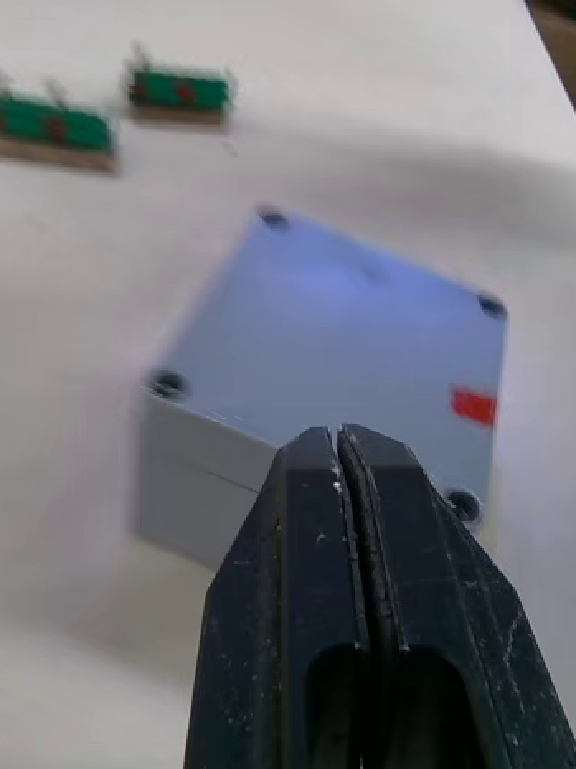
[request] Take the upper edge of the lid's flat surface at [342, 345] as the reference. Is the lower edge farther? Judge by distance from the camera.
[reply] No
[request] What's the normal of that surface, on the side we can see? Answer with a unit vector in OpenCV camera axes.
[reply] x=0.26, y=-0.65, z=-0.72
